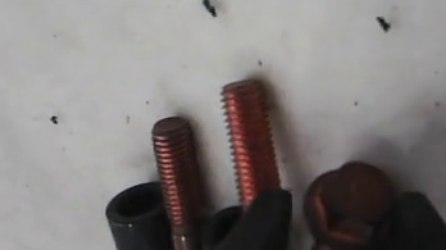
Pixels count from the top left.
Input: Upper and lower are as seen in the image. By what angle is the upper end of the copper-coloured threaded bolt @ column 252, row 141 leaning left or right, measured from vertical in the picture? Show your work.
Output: Ends: upper column 241, row 81; lower column 262, row 203
Result: 10° left.
